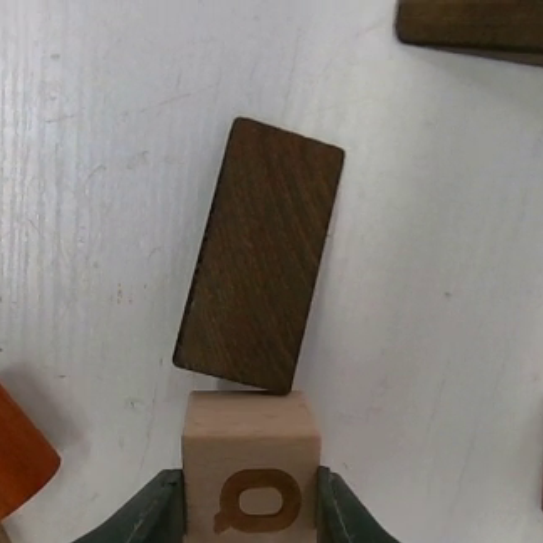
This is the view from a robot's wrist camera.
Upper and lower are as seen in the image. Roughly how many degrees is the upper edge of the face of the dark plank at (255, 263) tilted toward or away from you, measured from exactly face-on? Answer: away by 14 deg
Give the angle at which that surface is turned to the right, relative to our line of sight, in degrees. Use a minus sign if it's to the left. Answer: 7
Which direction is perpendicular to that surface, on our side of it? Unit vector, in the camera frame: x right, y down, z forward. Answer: [0.14, -0.23, -0.96]
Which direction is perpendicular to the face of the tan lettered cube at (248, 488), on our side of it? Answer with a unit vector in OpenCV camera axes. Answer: [0.07, 0.09, -0.99]
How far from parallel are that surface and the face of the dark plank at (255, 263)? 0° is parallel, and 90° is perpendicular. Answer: 19 deg
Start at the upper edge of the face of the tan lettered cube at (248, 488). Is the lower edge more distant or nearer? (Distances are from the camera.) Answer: more distant
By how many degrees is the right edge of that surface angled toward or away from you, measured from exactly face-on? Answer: away by 2 deg
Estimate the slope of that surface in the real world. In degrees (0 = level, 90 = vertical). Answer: 2 deg
